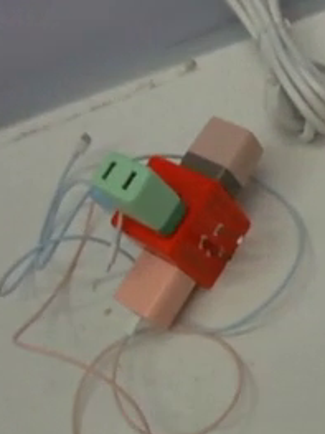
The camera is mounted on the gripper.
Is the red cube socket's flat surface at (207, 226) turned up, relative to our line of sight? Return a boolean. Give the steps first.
Normal (right, down, forward): (0.64, 0.35, -0.68)
Result: false
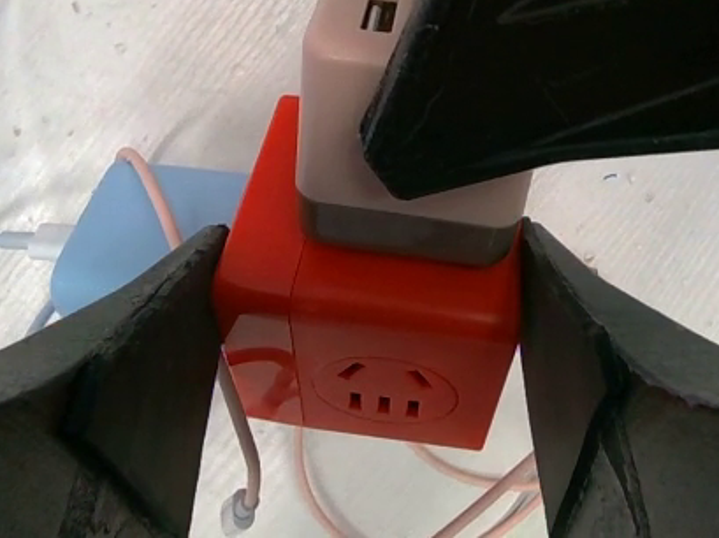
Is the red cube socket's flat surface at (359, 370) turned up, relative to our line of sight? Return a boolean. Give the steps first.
Normal (right, down, forward): (-0.19, 0.79, -0.59)
Result: false
